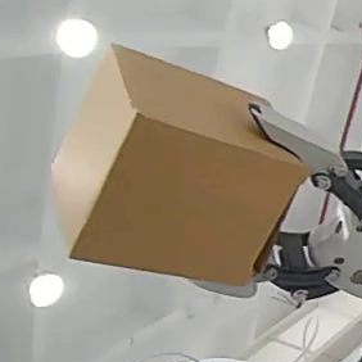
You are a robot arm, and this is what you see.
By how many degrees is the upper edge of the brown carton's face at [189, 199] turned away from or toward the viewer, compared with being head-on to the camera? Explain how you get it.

Normal (right, down, forward): x=0.18, y=0.51, z=-0.84
Result: 32 deg toward.

